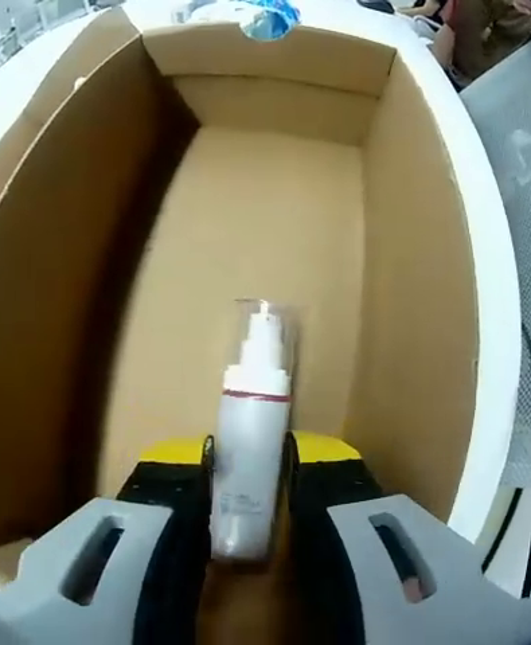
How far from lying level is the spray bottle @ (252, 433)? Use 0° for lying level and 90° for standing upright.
6 degrees

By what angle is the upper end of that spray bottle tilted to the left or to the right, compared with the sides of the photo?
7 degrees right

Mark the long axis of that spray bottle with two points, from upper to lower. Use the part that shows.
(266, 300) and (236, 563)

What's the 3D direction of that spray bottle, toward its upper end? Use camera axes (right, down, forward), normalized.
x=0.08, y=-0.95, z=0.31

